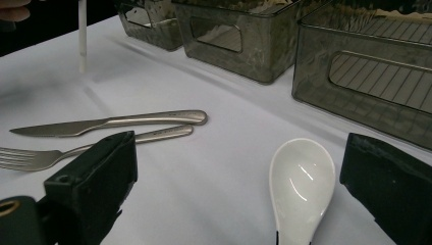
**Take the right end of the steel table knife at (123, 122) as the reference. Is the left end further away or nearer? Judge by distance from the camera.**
Further away

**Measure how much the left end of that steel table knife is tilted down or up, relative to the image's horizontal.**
Down by 6°

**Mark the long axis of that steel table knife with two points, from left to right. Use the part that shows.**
(11, 135) and (206, 112)

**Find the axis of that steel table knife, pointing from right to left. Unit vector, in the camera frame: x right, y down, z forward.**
x=-0.99, y=0.11, z=0.10

